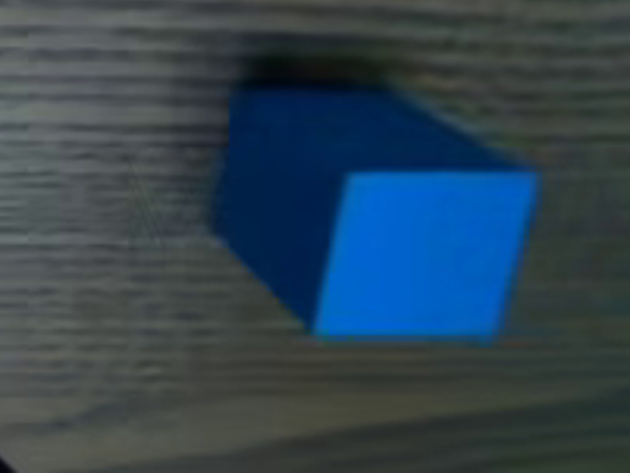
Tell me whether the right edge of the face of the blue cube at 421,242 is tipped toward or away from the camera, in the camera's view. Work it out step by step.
Normal (right, down, forward): x=0.50, y=0.48, z=-0.72
Result: Away from the camera

